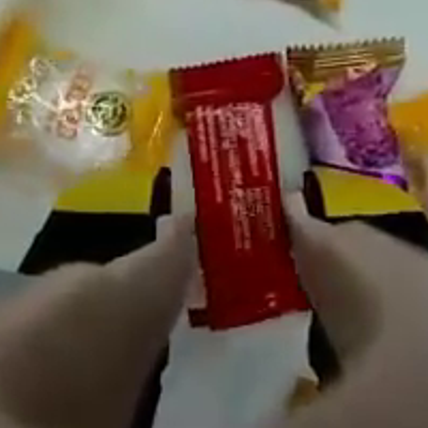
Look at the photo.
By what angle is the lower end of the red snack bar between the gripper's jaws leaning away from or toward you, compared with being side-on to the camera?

4° away

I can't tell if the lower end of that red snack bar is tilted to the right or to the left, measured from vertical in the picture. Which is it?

Right

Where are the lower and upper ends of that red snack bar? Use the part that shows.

x=257, y=326 and x=216, y=59

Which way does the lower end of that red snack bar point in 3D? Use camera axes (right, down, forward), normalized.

x=0.14, y=0.99, z=0.10

